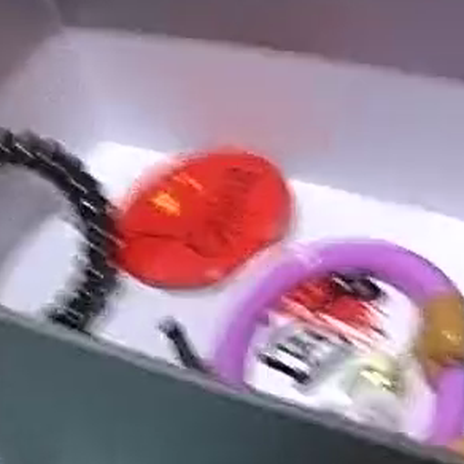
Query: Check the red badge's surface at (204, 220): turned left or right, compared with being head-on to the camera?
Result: Left
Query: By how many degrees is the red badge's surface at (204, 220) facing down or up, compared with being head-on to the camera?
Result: 43° up
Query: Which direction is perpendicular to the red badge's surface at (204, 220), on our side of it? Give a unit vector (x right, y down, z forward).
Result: (-0.21, -0.65, -0.73)
